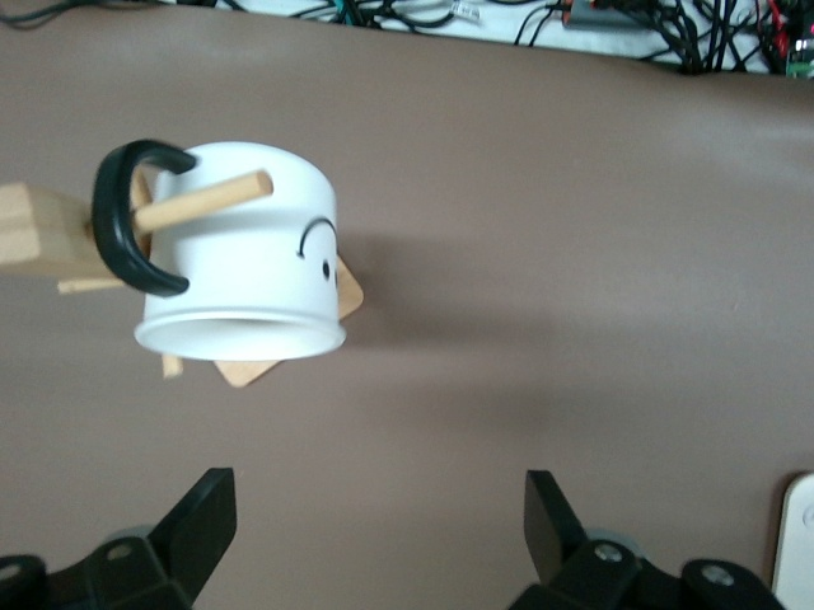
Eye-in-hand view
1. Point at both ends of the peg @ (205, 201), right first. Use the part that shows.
(272, 179) and (133, 224)
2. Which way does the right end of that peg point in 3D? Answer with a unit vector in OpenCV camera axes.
(0.93, -0.19, -0.31)
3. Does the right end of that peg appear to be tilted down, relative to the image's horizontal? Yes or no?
No.
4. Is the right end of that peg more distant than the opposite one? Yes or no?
No.
